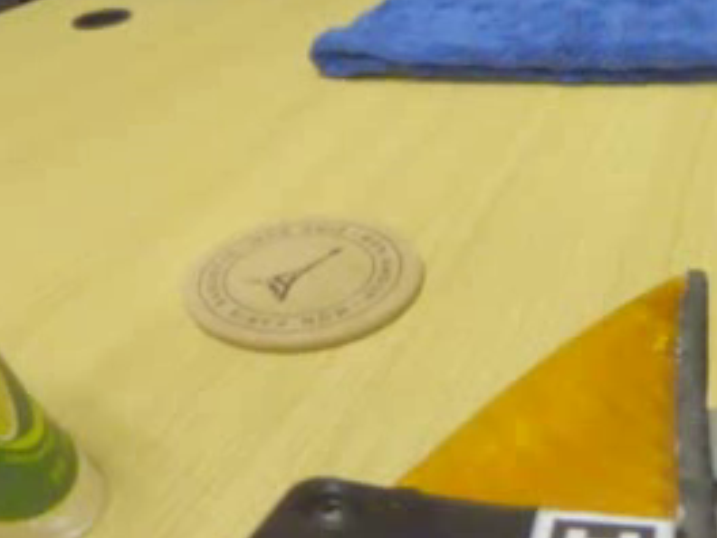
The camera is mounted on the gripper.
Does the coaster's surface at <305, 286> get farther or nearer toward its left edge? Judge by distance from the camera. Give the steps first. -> Normal (right, down, forward): (-0.22, -0.82, -0.53)
Result: farther
